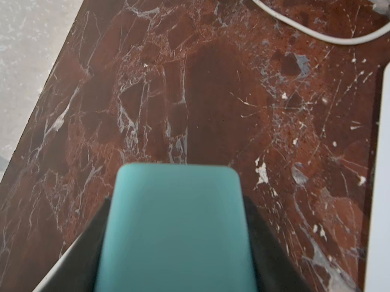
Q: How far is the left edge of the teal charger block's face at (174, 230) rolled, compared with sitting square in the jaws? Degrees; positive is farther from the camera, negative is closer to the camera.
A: -6
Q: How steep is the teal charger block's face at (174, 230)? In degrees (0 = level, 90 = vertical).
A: 43 degrees
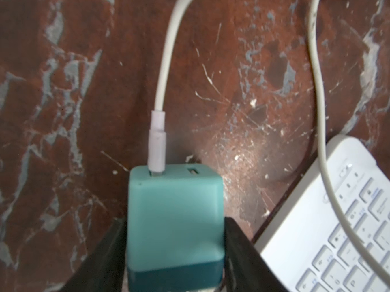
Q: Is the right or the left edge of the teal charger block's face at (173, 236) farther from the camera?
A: right
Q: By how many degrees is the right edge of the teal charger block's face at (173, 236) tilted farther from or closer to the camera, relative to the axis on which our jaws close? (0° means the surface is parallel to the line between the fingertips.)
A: farther by 12 degrees
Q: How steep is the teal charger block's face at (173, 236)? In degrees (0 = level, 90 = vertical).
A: 6 degrees
